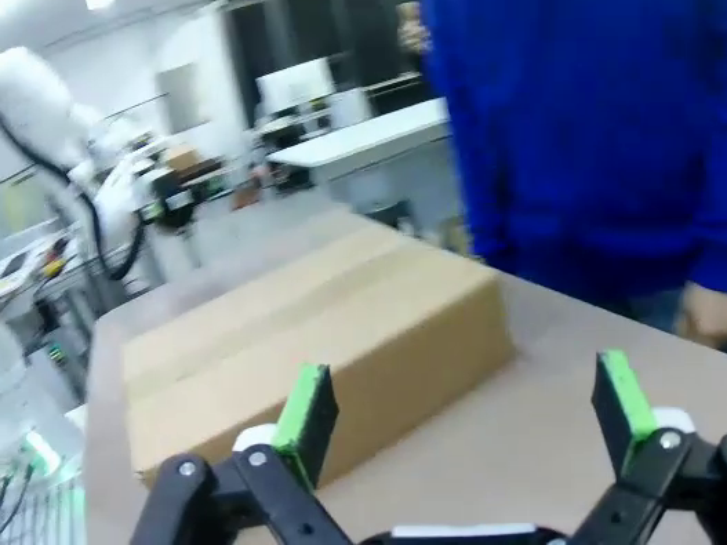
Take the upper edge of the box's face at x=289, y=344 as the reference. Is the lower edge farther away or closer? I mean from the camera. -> closer
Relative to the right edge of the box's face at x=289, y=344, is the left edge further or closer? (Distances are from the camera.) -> further
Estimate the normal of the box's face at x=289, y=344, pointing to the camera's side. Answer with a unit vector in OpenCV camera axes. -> [-0.27, -0.88, -0.40]
